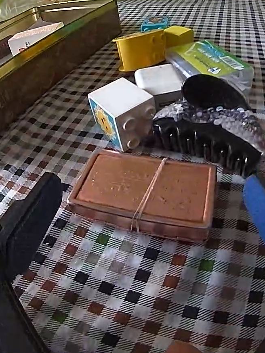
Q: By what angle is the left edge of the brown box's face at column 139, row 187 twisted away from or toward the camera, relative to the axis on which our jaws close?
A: Away from the camera by 4°.
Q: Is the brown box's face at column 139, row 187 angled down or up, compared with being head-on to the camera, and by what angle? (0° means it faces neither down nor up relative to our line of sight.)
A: Up by 36°.
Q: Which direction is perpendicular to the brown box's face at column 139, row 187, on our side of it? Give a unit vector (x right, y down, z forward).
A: [-0.12, -0.63, -0.77]
